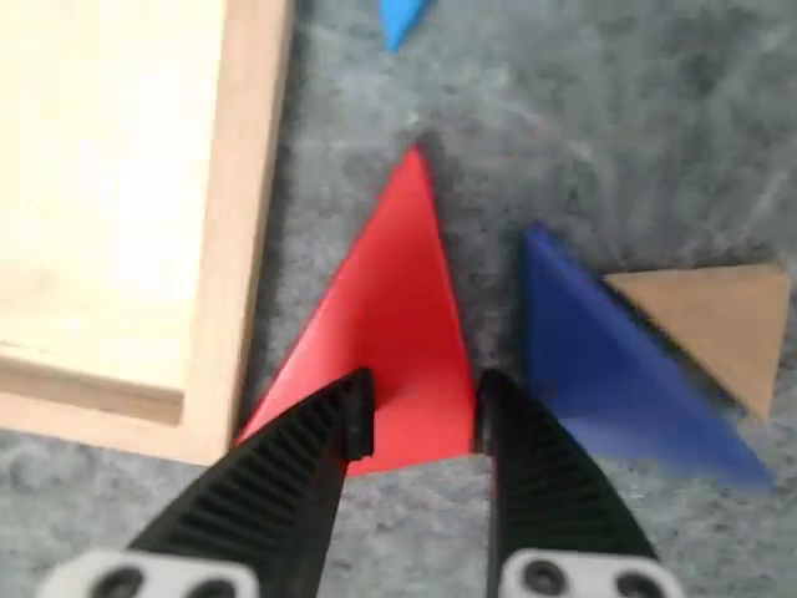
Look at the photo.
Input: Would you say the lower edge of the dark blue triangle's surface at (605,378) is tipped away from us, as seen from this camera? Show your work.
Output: Normal (right, down, forward): x=-0.74, y=0.34, z=-0.58
Result: yes
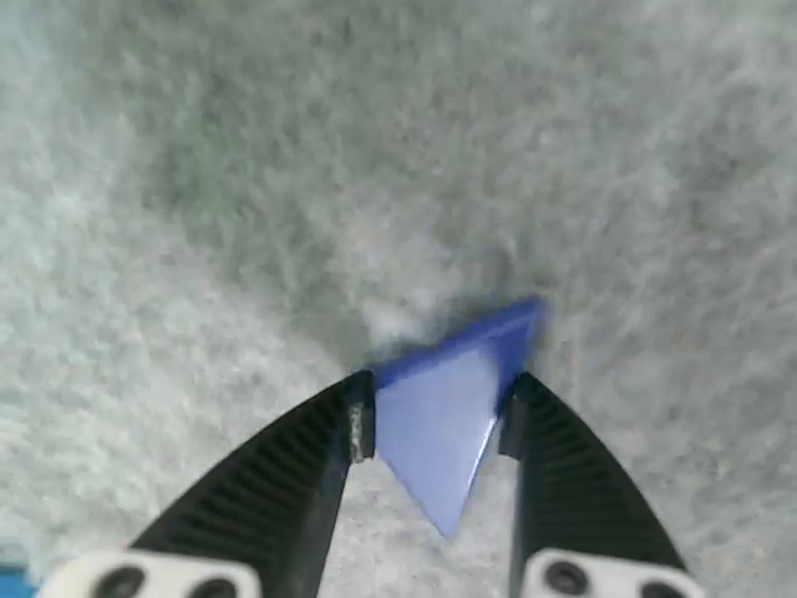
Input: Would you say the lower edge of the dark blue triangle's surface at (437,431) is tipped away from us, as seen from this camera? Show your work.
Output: Normal (right, down, forward): x=-0.12, y=0.47, z=-0.88
Result: yes
